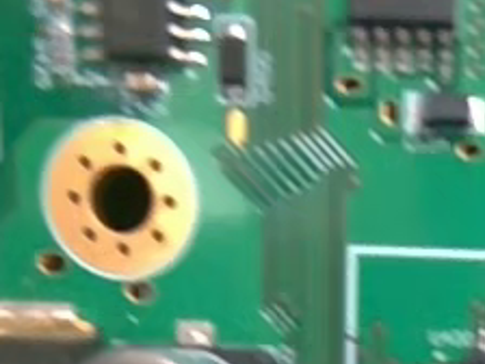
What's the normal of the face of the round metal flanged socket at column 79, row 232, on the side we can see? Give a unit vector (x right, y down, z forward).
x=-0.27, y=-0.18, z=-0.95
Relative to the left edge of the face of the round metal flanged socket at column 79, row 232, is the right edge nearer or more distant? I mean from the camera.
nearer
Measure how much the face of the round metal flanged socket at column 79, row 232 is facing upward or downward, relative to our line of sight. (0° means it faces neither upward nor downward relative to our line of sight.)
7 degrees up
